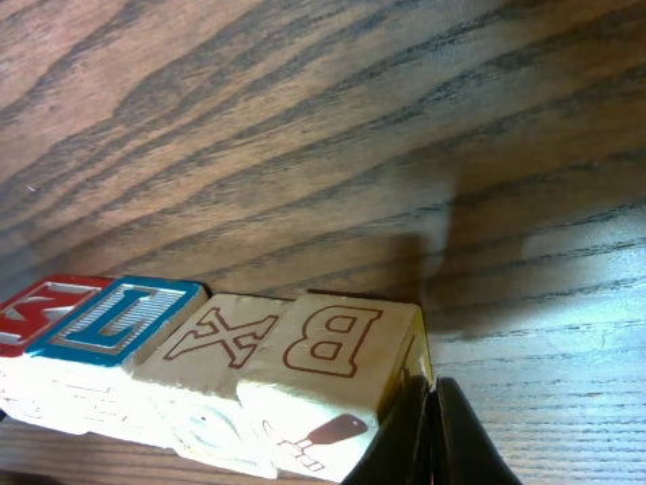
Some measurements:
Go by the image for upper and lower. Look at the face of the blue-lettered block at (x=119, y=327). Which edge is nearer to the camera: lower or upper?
the lower edge

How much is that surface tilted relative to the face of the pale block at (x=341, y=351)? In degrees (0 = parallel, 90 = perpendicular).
5°

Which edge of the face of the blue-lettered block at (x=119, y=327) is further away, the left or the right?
the left edge

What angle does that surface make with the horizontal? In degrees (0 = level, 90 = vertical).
88°

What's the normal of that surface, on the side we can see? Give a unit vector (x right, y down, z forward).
[-0.22, -0.82, -0.53]

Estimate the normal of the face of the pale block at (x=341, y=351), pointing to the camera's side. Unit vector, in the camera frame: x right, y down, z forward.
[-0.16, -0.86, -0.48]

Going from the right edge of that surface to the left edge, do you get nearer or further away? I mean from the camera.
further away

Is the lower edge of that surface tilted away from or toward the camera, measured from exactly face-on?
toward the camera

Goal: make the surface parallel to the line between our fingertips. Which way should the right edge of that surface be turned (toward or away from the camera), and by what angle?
turn it away from the camera by 3°

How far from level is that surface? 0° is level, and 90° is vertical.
87°

